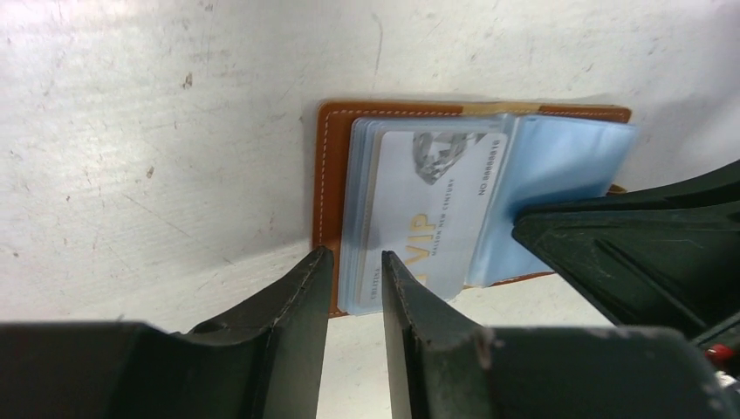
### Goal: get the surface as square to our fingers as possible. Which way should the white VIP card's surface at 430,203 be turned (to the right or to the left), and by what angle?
Turn it to the left by 19 deg

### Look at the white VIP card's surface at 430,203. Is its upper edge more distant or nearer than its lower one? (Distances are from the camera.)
Nearer

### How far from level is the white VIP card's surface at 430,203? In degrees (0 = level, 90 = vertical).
2 deg

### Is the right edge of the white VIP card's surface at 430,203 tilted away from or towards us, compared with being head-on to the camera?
Away from us

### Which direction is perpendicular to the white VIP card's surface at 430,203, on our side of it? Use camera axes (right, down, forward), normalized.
(0.30, 0.49, -0.82)

